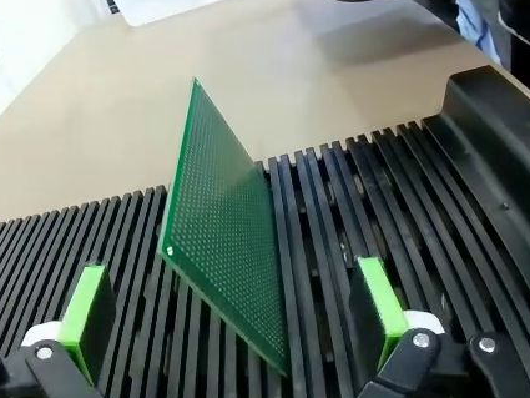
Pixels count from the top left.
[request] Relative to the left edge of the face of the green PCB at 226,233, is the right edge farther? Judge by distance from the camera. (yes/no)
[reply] yes
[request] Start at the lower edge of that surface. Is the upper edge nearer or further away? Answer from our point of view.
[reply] further away
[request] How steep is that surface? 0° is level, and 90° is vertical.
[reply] 74°
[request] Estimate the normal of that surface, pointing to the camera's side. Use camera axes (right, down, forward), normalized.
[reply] (0.87, -0.43, -0.25)
